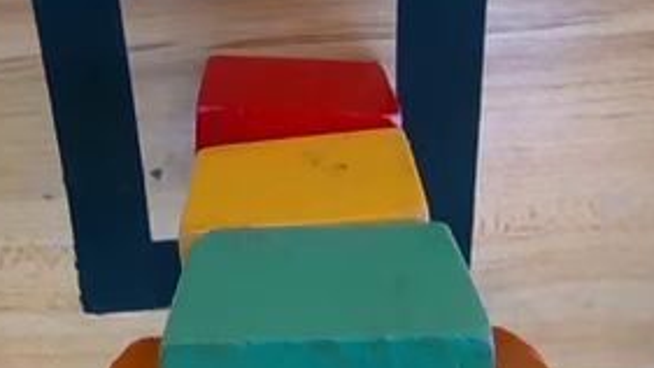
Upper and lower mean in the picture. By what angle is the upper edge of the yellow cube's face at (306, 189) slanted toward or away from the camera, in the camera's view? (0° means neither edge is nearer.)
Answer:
65 degrees away from the camera
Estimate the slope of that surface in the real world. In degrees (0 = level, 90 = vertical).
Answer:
87 degrees
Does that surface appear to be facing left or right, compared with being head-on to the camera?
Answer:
left
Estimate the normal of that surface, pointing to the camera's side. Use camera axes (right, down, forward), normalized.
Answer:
x=-0.07, y=-0.90, z=-0.42
